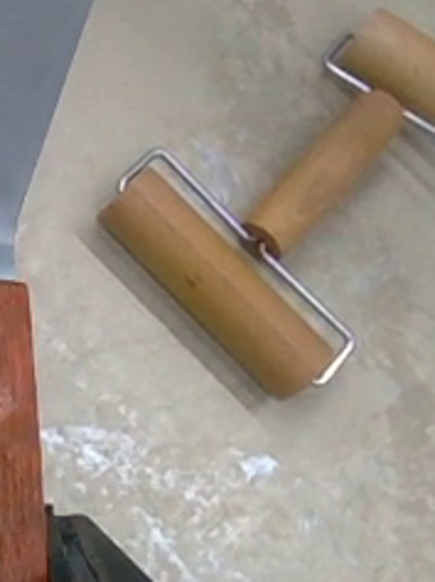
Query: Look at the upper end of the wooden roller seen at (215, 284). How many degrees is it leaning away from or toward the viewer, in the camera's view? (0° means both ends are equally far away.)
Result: 6° toward
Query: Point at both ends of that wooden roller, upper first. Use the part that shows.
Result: (125, 186) and (309, 386)
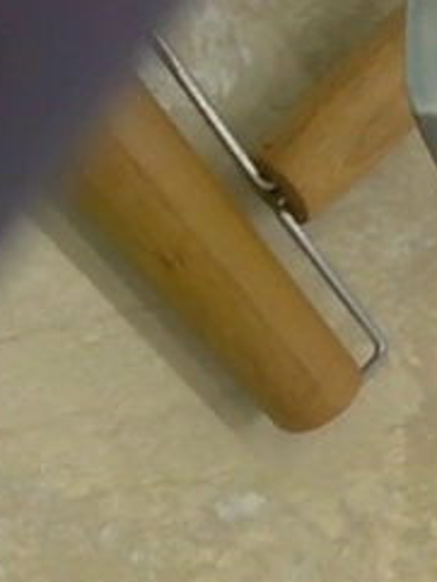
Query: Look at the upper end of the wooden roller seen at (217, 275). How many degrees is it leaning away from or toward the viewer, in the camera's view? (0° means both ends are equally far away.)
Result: 19° toward
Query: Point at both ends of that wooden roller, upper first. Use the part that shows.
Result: (83, 112) and (333, 416)
